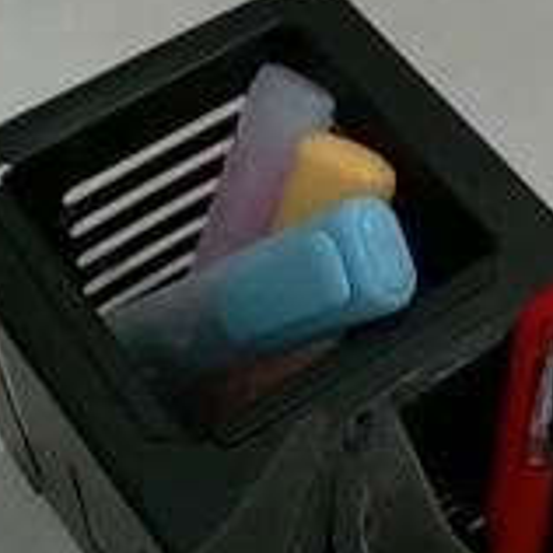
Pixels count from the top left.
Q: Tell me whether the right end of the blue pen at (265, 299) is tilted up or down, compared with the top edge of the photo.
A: Up.
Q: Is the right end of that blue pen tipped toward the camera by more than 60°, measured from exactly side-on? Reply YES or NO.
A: NO
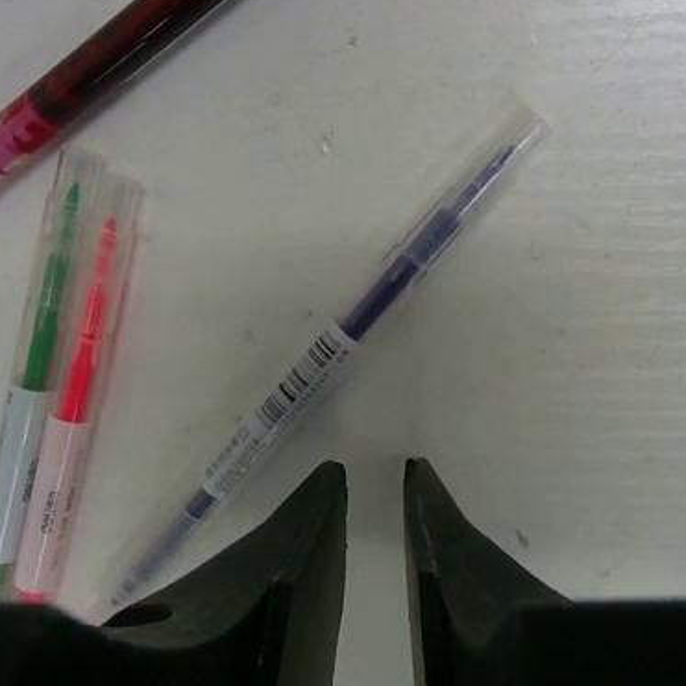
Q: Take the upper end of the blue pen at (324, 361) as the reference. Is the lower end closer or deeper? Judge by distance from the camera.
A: Deeper.
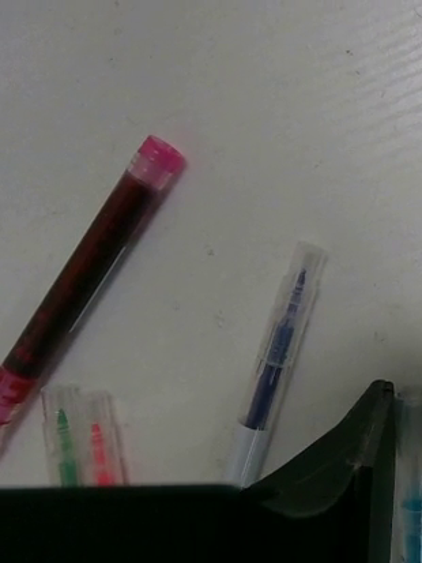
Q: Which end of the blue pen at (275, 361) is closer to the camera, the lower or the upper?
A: The upper end.
